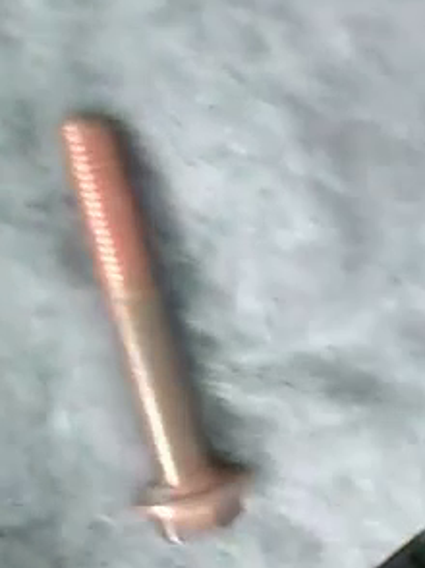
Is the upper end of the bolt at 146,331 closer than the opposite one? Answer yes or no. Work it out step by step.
Ends: upper 84,115; lower 206,532
Axis, lower to upper (right, down, forward): x=-0.20, y=-0.95, z=-0.22
Result: Yes
